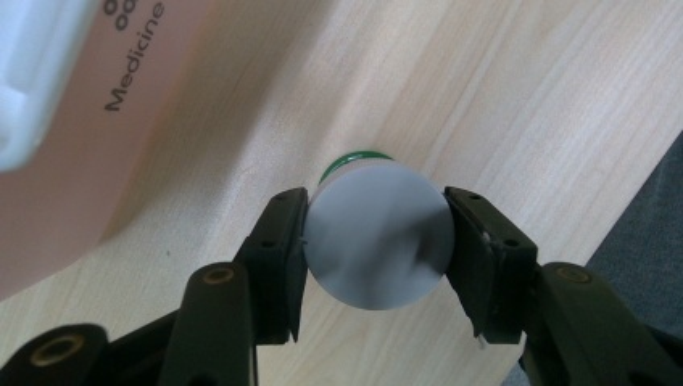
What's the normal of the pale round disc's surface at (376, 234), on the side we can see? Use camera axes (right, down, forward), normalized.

x=0.06, y=0.10, z=-0.99

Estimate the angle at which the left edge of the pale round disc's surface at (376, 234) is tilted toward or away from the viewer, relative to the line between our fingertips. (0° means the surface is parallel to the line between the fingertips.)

Toward the viewer by 3 deg.

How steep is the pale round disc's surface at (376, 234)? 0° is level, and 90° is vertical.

5 deg.

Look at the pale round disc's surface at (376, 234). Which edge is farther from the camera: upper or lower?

The lower edge.

